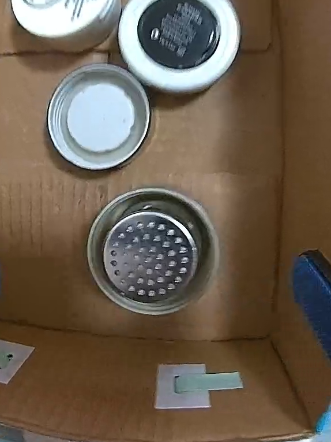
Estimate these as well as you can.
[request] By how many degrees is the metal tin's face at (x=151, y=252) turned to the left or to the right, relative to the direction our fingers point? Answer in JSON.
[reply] {"direction": "left", "degrees": 9}
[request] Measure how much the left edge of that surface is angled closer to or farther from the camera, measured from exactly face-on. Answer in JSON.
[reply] {"direction": "farther", "degrees": 7}
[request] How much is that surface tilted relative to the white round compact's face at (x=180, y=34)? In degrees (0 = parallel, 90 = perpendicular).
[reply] 4°
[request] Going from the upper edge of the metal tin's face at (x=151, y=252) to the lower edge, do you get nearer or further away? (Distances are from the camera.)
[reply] further away
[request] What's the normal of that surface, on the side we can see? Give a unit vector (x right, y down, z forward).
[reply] [-0.08, 0.17, -0.98]
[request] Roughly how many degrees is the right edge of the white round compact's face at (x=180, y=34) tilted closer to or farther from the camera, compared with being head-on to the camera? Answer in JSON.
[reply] {"direction": "none", "degrees": 0}
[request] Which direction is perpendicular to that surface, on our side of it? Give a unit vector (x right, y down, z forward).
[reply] [-0.05, 0.23, -0.97]
